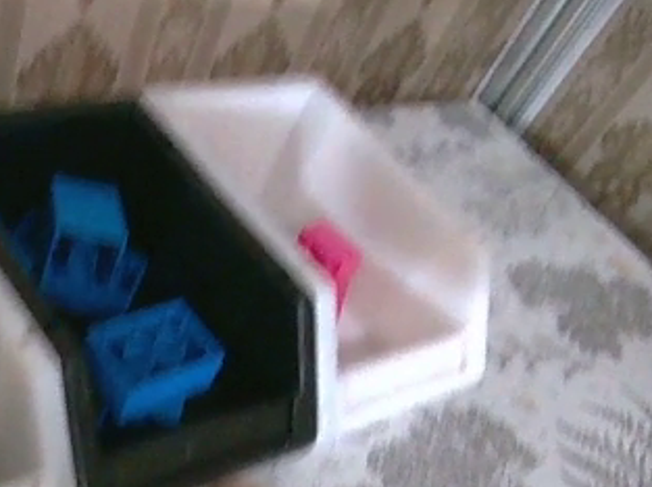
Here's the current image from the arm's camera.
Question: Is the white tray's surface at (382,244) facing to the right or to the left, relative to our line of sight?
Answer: left

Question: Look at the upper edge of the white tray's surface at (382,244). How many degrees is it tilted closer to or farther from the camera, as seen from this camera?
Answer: closer by 6 deg

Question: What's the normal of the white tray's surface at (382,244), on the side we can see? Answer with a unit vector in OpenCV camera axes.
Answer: x=-0.63, y=0.08, z=-0.77

